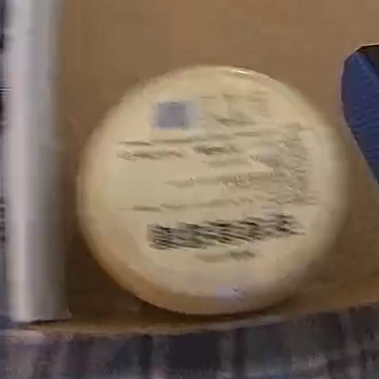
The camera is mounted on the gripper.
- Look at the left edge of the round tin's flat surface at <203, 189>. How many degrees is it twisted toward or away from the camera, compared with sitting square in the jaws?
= 2° away.
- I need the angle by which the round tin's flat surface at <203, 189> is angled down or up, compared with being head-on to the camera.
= 12° up.
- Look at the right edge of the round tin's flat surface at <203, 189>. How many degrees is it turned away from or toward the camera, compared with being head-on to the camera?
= 4° away.
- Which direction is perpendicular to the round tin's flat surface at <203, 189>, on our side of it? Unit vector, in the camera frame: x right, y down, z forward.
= [0.05, -0.21, -0.98]
